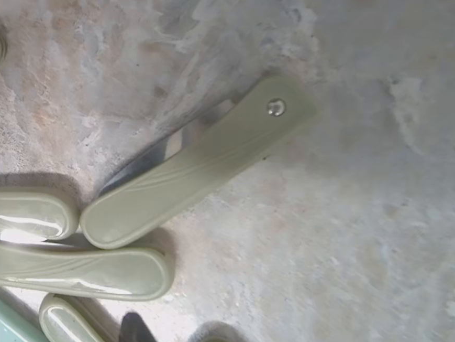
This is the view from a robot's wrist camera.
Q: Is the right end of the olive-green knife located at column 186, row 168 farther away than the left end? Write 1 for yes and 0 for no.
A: 0
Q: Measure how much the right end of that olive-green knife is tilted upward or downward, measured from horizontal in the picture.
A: up by 34 degrees
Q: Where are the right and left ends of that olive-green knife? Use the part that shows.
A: column 305, row 89 and column 85, row 236
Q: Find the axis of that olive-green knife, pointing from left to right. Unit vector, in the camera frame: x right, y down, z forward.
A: (0.83, -0.55, -0.07)
